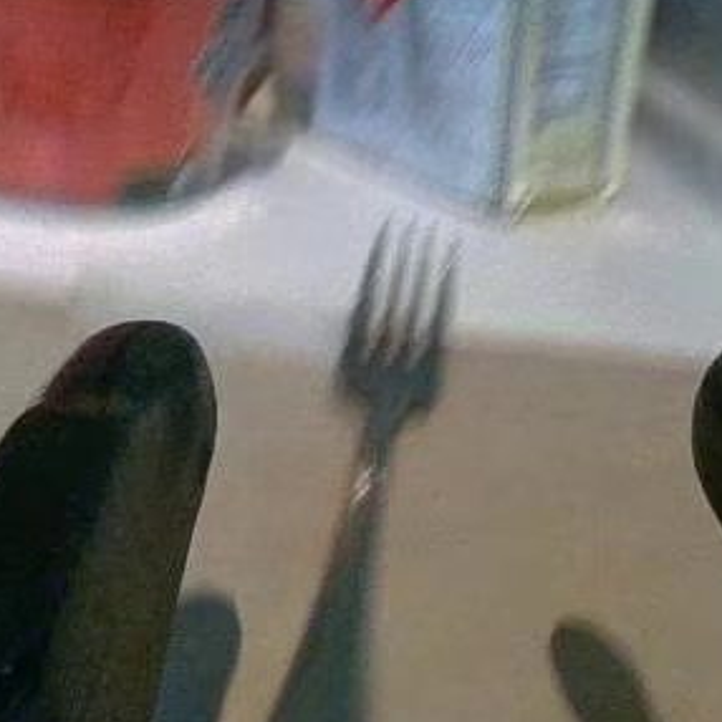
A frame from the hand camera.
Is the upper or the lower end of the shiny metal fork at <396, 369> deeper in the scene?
the upper end
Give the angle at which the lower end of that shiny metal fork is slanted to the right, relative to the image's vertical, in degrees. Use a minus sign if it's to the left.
-19
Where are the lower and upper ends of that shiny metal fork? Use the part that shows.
<350, 506> and <441, 234>
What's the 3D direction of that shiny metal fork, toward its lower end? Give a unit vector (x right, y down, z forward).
[-0.17, 0.42, -0.89]
